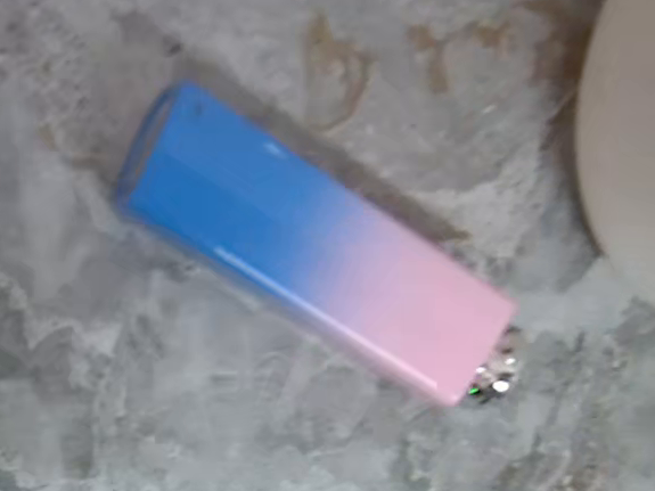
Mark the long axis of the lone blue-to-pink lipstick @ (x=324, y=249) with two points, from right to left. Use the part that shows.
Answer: (x=515, y=377) and (x=140, y=127)
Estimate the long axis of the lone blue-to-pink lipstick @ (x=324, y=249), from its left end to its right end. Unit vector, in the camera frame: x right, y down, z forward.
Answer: x=0.77, y=0.50, z=0.39
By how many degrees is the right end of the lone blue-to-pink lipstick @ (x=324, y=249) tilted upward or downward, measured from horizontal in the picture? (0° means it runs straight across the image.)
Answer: 34° down
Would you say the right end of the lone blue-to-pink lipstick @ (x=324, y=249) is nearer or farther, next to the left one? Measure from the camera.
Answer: farther
